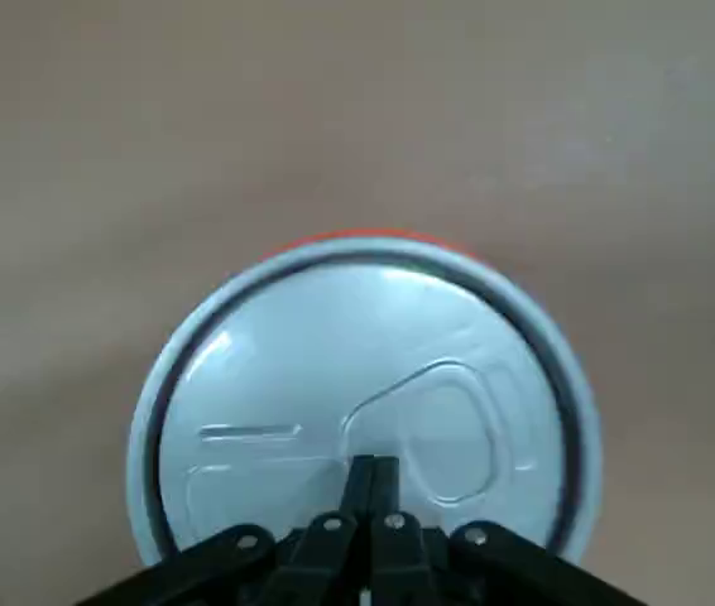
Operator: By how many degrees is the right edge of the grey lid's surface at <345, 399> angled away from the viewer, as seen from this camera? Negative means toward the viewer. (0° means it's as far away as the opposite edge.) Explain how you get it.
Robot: Normal (right, down, forward): [-0.05, -0.06, -1.00]
Result: -4
